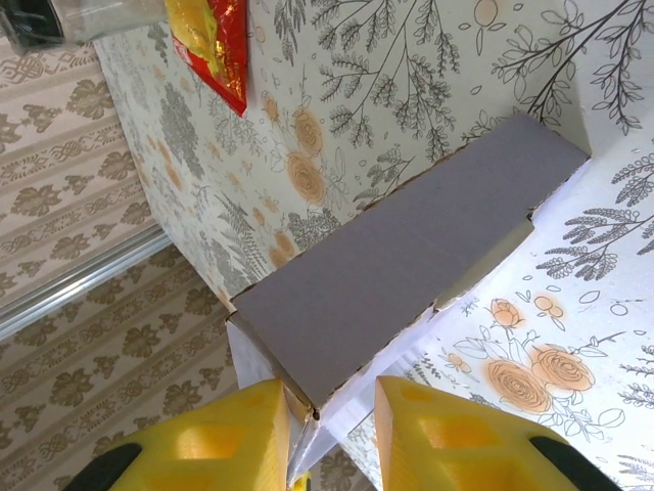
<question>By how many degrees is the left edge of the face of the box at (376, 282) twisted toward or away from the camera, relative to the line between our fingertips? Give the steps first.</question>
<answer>Normal (right, down, forward): (0.10, -0.55, -0.83)
Line between the fingertips: (1.00, -0.02, -0.01)
Result: toward the camera by 6 deg</answer>
